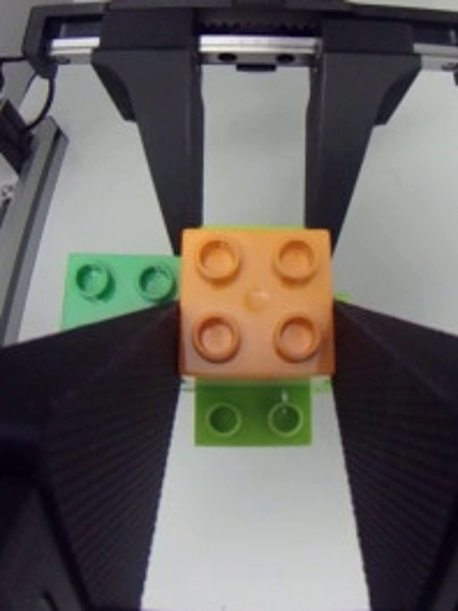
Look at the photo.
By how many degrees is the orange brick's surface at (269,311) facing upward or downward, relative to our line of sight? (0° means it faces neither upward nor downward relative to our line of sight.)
6° up
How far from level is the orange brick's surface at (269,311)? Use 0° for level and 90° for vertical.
31°
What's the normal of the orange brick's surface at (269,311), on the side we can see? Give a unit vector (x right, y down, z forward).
[-0.05, -0.11, -0.99]
